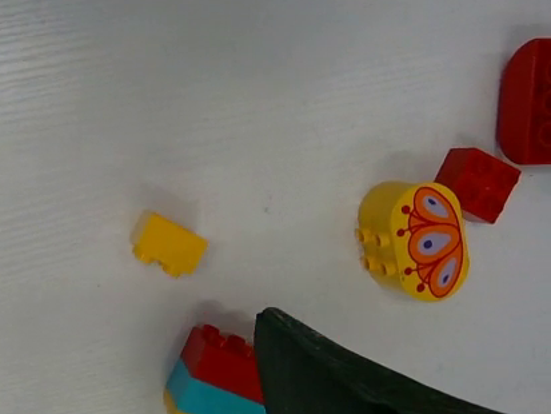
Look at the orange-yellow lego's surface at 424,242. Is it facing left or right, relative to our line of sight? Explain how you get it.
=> Normal (right, down, forward): x=0.35, y=0.07, z=-0.93
Result: right
